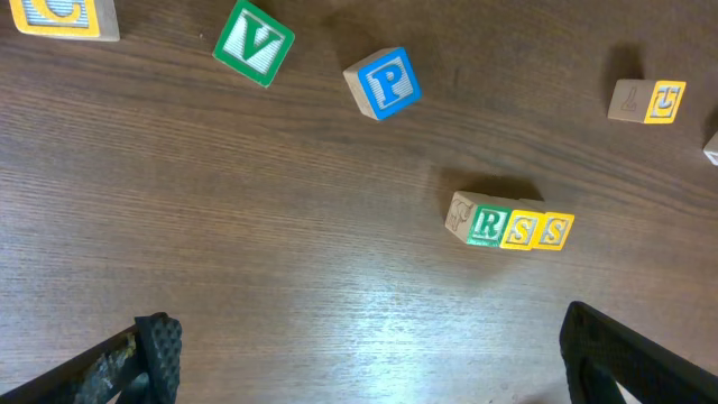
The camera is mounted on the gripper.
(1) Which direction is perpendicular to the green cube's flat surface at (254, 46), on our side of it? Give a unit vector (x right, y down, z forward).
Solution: [0.28, 0.34, -0.90]
